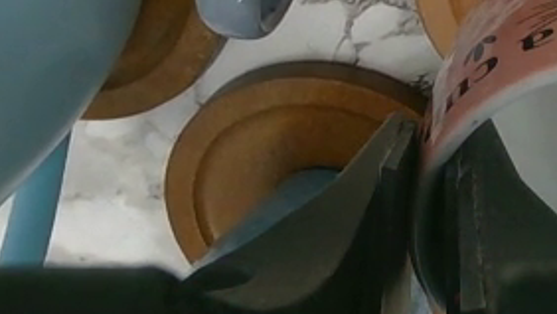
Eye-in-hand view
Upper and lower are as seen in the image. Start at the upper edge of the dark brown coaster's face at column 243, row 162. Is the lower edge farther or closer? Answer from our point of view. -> Farther
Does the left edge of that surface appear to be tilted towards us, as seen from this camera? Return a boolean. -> False
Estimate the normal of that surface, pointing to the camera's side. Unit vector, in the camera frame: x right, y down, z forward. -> x=-0.28, y=0.53, z=-0.80
